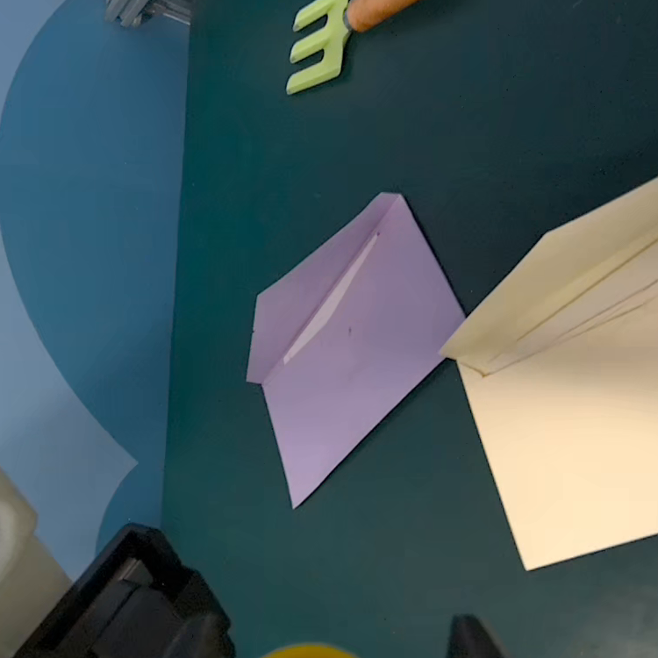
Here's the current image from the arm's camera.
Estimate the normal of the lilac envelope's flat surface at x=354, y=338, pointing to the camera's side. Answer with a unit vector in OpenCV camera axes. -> x=-0.79, y=-0.07, z=-0.61
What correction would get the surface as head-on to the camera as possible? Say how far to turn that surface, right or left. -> turn it 50° right
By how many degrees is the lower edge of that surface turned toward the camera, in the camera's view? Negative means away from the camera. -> 5
